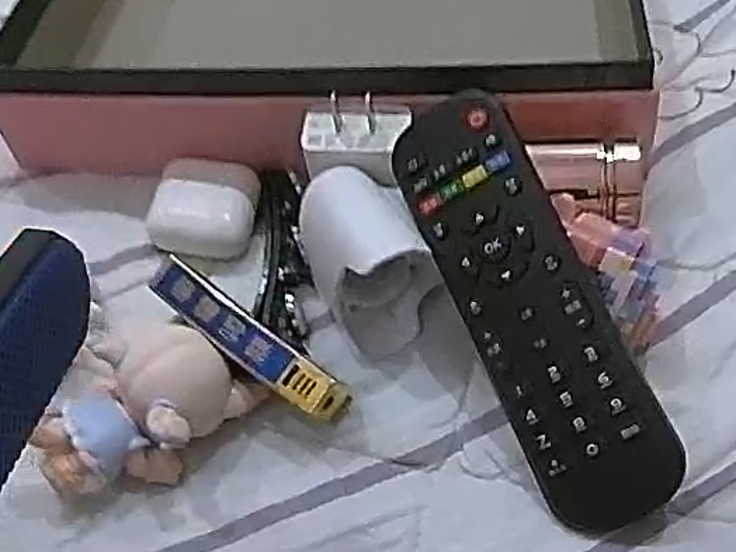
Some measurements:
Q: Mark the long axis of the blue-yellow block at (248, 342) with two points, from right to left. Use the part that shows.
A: (342, 415) and (157, 265)
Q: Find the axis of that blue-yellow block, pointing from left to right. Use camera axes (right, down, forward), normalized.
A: [0.76, 0.51, -0.41]
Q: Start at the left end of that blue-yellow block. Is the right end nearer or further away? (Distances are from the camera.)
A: Nearer.
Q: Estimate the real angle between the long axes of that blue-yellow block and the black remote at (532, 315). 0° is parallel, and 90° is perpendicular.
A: 34°.
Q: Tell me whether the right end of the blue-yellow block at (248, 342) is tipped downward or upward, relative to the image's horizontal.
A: Downward.
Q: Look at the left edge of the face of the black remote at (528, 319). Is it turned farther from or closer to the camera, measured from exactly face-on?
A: Farther from the camera.
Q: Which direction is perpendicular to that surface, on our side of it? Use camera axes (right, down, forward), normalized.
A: [-0.51, -0.09, -0.85]
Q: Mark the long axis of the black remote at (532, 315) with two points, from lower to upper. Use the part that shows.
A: (630, 524) and (436, 103)
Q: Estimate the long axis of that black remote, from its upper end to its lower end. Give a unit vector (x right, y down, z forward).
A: [0.33, 0.90, -0.29]
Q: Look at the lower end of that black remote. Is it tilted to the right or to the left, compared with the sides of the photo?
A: To the right.
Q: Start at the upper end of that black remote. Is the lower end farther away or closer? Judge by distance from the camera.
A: Closer.
